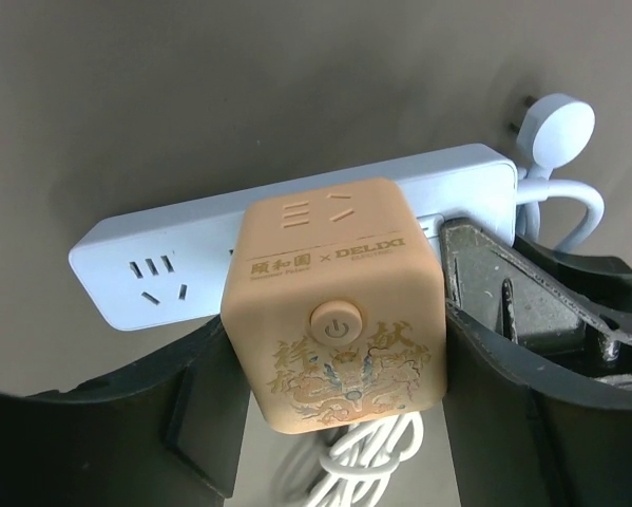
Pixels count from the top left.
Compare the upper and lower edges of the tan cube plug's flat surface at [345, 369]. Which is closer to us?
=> the upper edge
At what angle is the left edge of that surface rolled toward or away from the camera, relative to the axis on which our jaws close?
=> 6 degrees toward the camera
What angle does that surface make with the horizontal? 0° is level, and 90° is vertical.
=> 18 degrees
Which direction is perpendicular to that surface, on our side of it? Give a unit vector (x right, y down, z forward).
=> (0.03, 0.44, -0.90)
